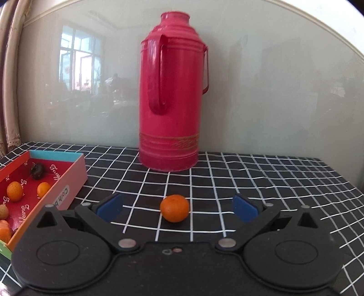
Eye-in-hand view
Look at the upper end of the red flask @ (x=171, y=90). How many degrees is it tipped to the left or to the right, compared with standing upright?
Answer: To the left by 1°
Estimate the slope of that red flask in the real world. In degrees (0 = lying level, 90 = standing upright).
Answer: 87°
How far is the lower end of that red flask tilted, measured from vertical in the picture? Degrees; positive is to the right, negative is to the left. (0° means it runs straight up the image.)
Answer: -2
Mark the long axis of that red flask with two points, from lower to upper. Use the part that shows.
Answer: (x=169, y=171) and (x=175, y=11)
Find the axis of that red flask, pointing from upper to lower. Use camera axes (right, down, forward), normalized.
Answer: [-0.05, 0.91, 0.42]
